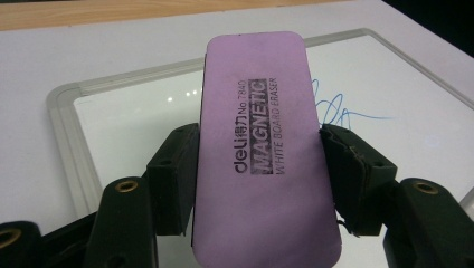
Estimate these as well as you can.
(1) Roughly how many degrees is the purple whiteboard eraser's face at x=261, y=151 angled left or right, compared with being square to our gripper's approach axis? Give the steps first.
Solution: Normal (right, down, forward): (-0.02, -0.44, -0.90)
Fingers: (0.00, -0.30, 0.95)
Result: Left by 1 degree
